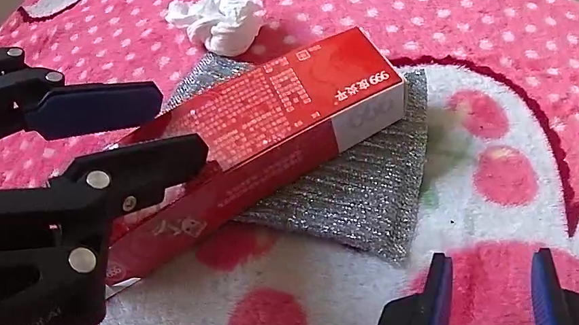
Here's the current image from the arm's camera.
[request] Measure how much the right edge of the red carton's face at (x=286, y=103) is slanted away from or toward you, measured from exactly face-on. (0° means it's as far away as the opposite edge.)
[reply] 11 degrees toward me.
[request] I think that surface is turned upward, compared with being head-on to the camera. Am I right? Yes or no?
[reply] Yes.
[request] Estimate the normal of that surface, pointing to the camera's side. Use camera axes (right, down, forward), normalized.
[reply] [-0.16, -0.51, -0.84]
